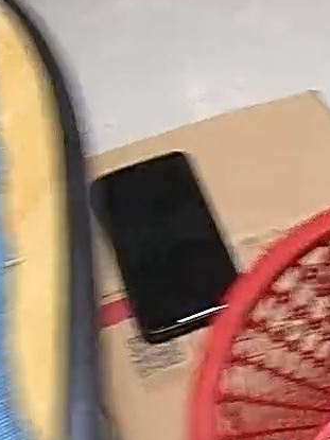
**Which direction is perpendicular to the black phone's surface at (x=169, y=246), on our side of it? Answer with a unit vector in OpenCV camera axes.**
[-0.15, -0.65, -0.74]

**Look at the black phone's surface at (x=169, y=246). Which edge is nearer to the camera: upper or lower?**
Lower

